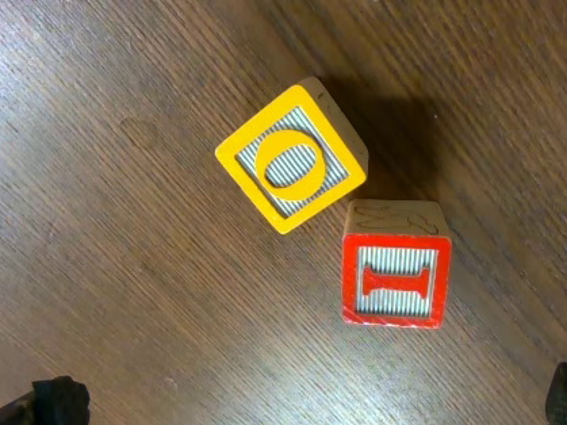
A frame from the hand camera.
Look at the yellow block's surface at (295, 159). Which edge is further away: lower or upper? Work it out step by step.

Normal (right, down, forward): x=-0.18, y=0.34, z=-0.92
Result: the lower edge

